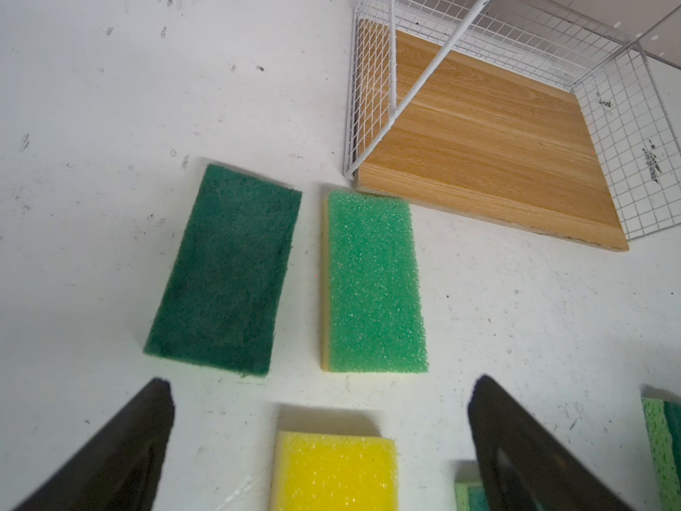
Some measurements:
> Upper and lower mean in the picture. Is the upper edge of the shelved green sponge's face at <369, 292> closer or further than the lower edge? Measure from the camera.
Further
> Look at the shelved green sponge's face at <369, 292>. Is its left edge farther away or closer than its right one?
Closer
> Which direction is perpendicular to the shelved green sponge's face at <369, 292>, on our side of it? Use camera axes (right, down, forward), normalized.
(0.36, -0.26, -0.89)
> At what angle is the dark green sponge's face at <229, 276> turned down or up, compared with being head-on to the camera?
Up by 13°
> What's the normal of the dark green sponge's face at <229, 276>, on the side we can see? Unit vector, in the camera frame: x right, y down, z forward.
(0.37, -0.28, -0.89)
